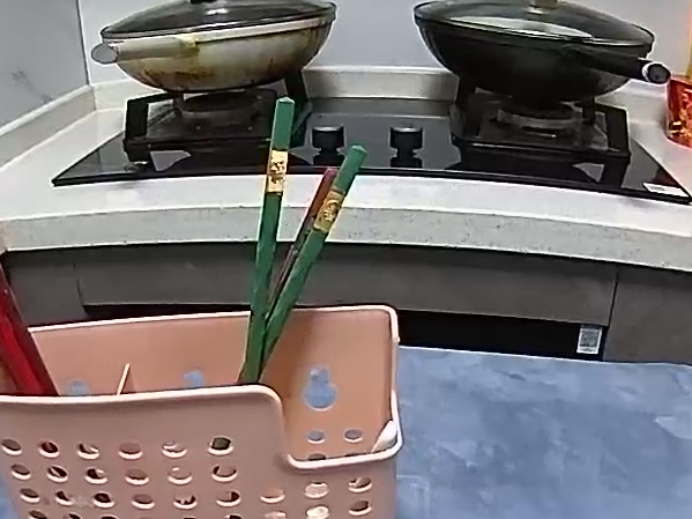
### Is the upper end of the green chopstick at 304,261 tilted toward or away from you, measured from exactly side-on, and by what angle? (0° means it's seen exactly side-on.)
7 degrees toward

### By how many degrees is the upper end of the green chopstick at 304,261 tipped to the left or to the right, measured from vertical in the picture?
25 degrees right

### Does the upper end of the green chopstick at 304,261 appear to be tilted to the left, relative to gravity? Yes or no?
no

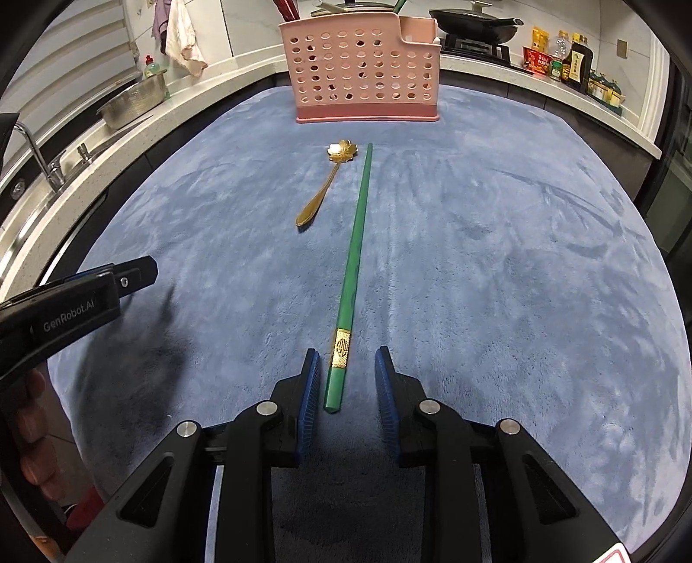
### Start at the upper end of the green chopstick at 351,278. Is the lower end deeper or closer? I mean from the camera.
closer

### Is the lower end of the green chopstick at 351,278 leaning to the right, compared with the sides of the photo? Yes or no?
no

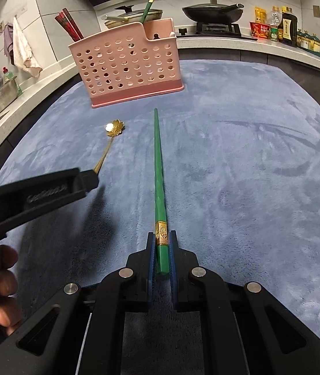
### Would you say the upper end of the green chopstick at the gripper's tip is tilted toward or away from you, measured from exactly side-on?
away

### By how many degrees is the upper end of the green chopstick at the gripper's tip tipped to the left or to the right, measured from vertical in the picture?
3 degrees left

